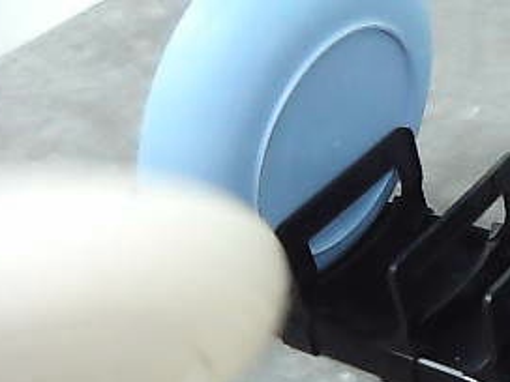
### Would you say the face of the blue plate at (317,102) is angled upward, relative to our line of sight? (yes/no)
No.

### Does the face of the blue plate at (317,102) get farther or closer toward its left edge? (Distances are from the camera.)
Closer.

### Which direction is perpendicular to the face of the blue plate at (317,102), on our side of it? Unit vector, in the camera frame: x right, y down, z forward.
x=0.71, y=0.46, z=-0.53

